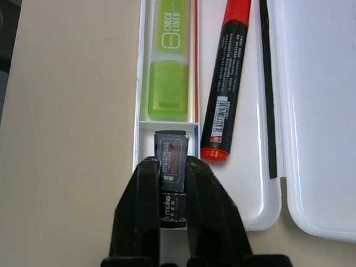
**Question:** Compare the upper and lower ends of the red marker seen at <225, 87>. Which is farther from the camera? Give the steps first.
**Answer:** Ends: upper <237, 0>; lower <214, 161>
Axis, lower to upper (right, down, forward): (0.17, -0.94, 0.29)
Result: upper

